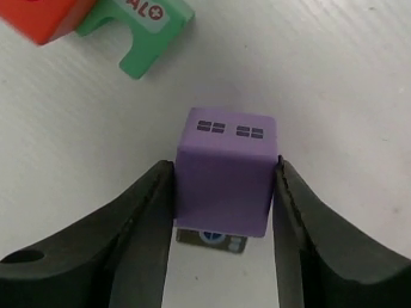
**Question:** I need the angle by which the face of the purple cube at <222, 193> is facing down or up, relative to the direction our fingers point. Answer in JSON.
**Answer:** {"direction": "up", "degrees": 25}

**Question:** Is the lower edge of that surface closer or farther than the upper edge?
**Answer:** Farther

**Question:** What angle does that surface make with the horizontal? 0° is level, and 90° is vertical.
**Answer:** 7 degrees

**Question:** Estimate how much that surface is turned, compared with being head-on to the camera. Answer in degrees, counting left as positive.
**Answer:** 4

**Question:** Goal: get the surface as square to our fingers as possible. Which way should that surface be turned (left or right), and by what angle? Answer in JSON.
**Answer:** {"turn": "right", "degrees": 1}

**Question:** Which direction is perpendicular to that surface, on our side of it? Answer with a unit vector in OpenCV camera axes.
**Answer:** x=-0.10, y=0.50, z=-0.86

